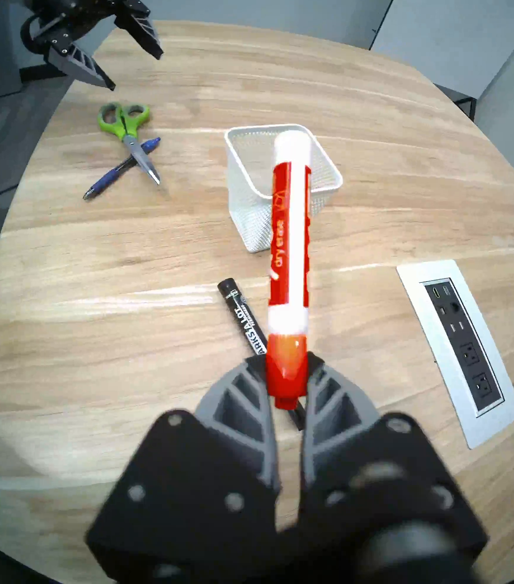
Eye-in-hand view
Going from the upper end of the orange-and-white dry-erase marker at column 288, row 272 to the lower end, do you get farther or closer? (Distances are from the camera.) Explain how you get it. Ends: lower column 286, row 409; upper column 291, row 130
Axis, upper to lower (right, down, forward): [-0.04, 0.99, -0.17]
Result: Closer.
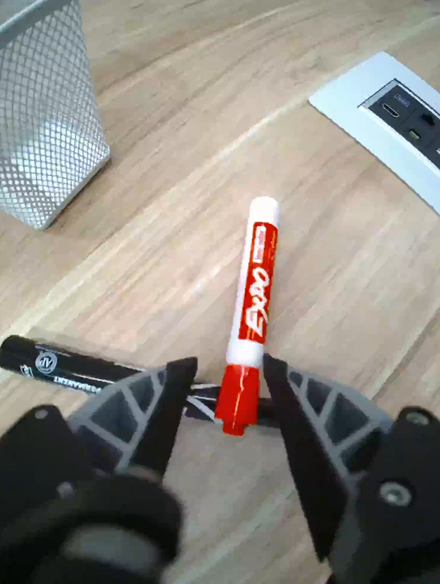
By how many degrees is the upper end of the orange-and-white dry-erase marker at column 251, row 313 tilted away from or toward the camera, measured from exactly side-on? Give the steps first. Ends: upper column 267, row 197; lower column 234, row 435
Axis, lower to upper (right, down, forward): [0.17, -0.88, 0.44]
Result: Away by 27 deg.
